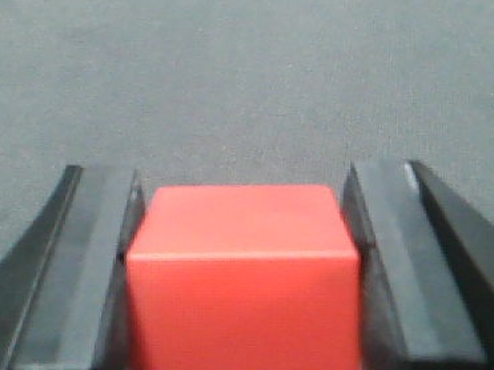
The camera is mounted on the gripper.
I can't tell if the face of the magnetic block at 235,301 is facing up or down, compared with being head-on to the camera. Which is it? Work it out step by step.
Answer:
Normal (right, down, forward): x=0.06, y=0.34, z=-0.94
Result: Down
